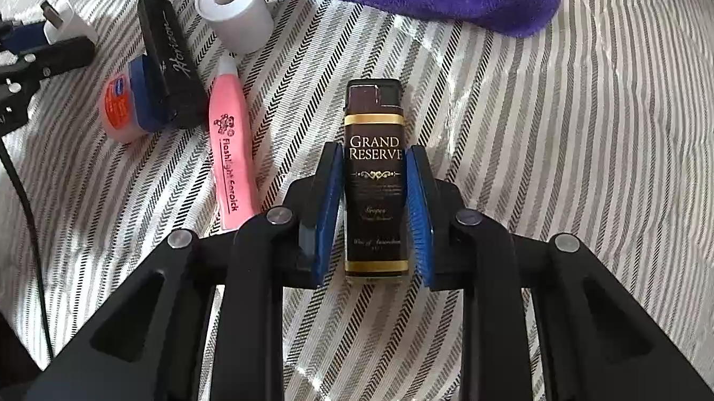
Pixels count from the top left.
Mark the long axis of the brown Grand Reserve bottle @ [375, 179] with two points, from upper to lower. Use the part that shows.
[375, 79] and [376, 278]
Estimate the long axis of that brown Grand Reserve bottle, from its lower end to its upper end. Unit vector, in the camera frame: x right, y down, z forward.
x=0.00, y=-1.00, z=0.02
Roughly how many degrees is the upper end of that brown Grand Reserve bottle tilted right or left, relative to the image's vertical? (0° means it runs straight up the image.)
left by 1 deg
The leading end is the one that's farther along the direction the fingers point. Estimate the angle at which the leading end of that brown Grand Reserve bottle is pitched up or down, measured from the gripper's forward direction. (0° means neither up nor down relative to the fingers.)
up by 51 deg
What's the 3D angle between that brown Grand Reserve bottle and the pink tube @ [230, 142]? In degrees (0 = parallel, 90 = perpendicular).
15 deg
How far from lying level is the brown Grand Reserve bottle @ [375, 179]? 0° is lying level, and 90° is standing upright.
2 deg
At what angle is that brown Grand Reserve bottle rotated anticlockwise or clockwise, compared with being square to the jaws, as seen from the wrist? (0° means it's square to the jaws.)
anticlockwise by 1 deg
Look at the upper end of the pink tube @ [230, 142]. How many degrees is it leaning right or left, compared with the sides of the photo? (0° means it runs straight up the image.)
left by 6 deg
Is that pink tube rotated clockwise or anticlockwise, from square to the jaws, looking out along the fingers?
anticlockwise
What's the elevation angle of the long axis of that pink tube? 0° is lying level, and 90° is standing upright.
2 deg
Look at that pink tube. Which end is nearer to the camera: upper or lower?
lower
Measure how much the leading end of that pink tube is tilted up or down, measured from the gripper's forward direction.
up by 47 deg
